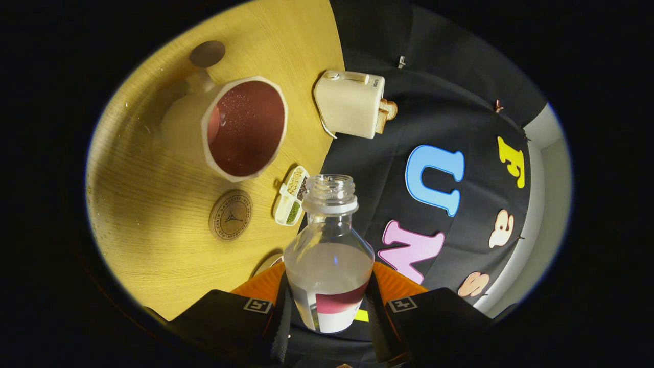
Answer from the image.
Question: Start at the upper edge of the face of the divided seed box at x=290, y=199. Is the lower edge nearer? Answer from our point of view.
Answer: No.

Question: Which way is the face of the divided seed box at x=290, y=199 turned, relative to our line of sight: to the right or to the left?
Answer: Right.

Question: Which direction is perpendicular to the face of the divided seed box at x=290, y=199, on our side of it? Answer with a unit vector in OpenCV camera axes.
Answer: x=0.93, y=0.16, z=-0.32

